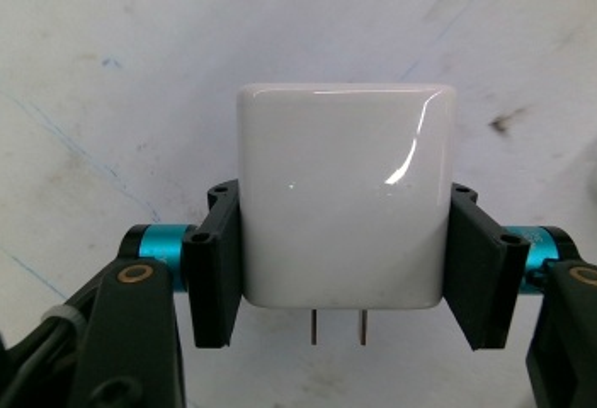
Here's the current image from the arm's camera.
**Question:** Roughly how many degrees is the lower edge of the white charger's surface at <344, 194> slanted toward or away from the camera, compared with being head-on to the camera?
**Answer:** Away from the camera by 7 degrees.

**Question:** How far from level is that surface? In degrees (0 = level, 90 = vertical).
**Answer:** 3 degrees.

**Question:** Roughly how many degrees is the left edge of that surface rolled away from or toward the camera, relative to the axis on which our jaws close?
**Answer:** Away from the camera by 2 degrees.

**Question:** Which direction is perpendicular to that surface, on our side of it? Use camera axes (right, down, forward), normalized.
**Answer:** (-0.05, 0.14, -0.99)

